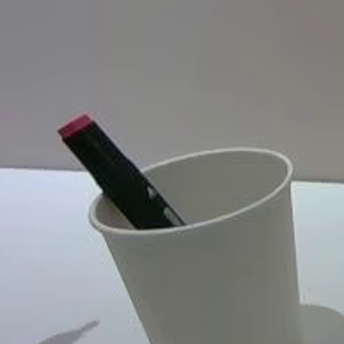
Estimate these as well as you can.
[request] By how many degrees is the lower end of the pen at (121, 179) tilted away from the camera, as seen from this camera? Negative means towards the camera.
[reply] 8
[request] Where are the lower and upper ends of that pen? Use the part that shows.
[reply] (168, 235) and (71, 121)
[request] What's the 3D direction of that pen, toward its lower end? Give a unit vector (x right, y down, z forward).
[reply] [0.59, 0.79, 0.16]
